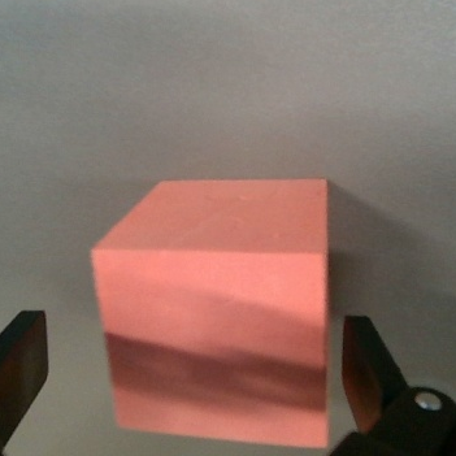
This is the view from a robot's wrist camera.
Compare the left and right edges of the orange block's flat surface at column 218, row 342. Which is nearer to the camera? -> Right.
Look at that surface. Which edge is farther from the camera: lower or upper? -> Lower.
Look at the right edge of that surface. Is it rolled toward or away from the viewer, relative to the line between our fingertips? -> Toward.
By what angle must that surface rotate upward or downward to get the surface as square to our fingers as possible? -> Turn it 8 deg up.
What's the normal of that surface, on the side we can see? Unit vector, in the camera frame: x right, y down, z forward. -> x=-0.17, y=0.37, z=-0.91
